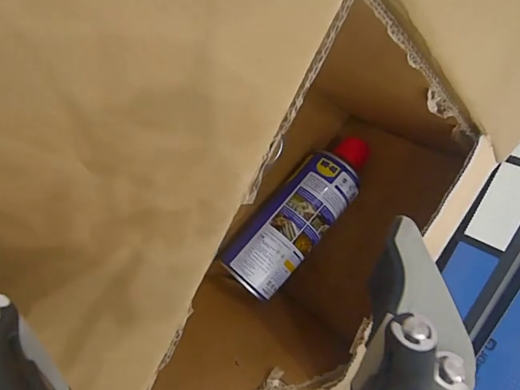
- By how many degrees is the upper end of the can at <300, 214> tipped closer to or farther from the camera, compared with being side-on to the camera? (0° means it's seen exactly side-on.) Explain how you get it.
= Ends: upper <362, 140>; lower <241, 283>
Axis, lower to upper (right, down, forward): (0.64, -0.74, 0.20)
Result: 14 degrees farther from the camera.
